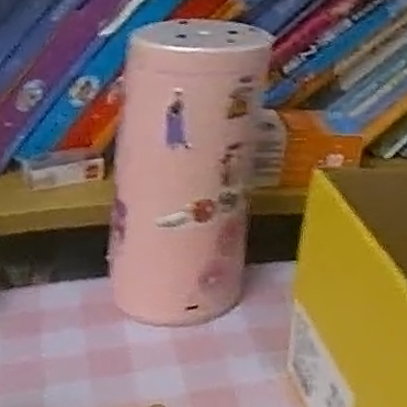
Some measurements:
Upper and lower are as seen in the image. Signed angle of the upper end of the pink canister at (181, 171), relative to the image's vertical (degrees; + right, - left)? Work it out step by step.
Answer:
Ends: upper (203, 20); lower (170, 323)
Result: 6
